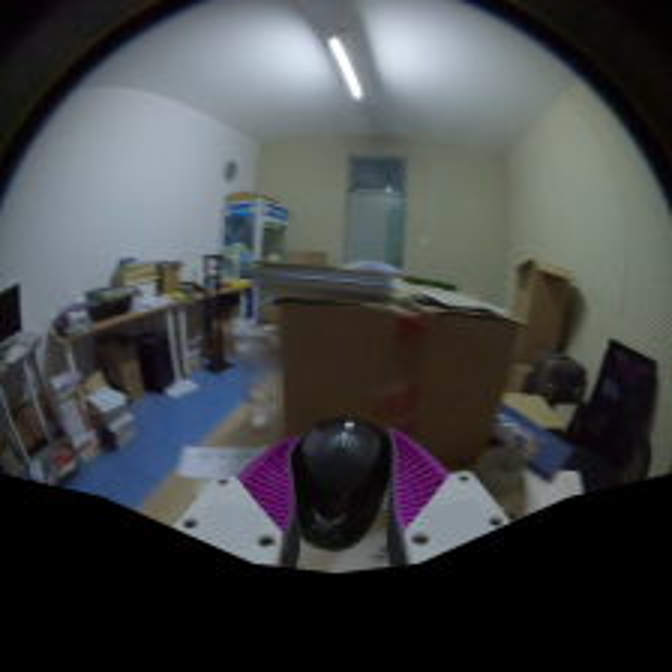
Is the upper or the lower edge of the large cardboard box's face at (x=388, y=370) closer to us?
Upper.
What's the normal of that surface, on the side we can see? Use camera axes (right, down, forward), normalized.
(-0.08, 0.28, -0.96)
